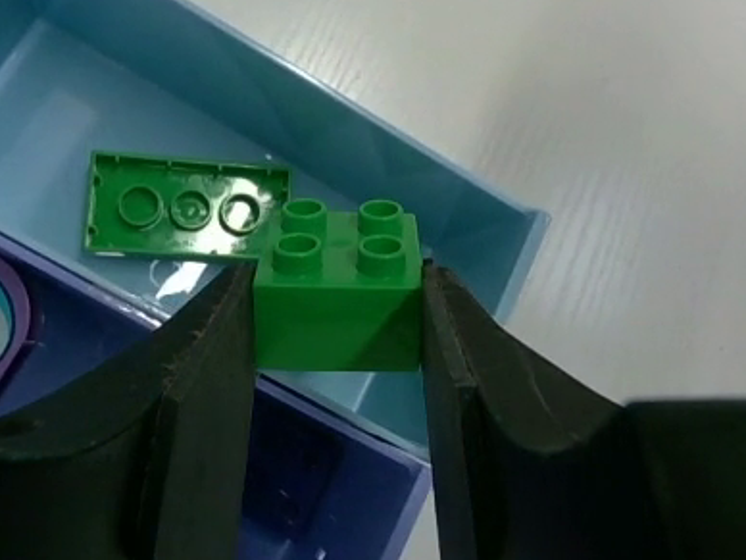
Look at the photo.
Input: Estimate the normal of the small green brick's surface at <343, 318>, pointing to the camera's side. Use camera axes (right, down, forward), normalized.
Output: [-0.04, 0.53, -0.85]
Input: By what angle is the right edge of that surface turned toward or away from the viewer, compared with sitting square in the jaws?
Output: 3 deg toward
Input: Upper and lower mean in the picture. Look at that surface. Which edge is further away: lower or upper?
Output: Lower
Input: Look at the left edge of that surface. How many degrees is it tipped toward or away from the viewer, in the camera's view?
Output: 5 deg away
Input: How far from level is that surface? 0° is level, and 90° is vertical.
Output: 42 deg
